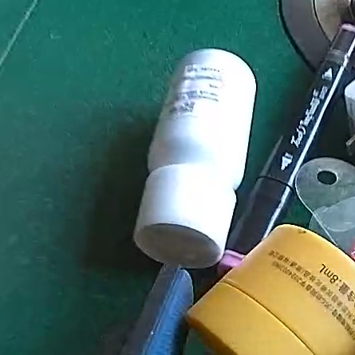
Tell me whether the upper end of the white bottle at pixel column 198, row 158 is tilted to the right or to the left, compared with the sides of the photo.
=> Right.
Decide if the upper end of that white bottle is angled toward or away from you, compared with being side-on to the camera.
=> Away.
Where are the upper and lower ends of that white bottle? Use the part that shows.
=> column 218, row 49 and column 180, row 266
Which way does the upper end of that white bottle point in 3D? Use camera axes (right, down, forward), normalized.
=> x=0.16, y=-0.85, z=0.51
